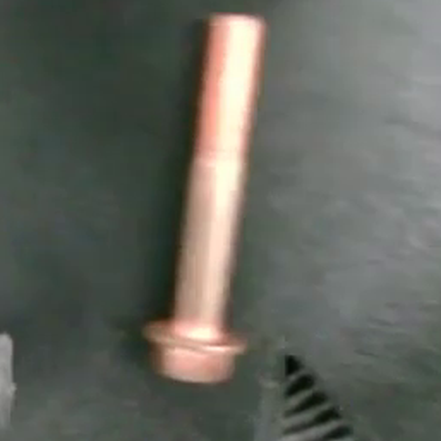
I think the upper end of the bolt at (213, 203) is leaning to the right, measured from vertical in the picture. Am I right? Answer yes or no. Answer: yes
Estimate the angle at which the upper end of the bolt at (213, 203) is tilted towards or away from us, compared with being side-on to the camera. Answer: 5° towards
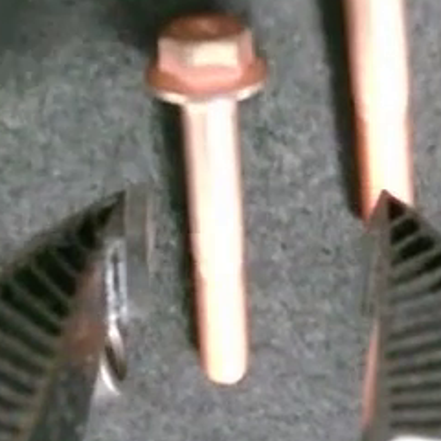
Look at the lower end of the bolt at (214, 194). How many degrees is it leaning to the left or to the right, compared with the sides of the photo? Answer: 4° right
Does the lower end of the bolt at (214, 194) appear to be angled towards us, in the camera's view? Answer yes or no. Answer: no
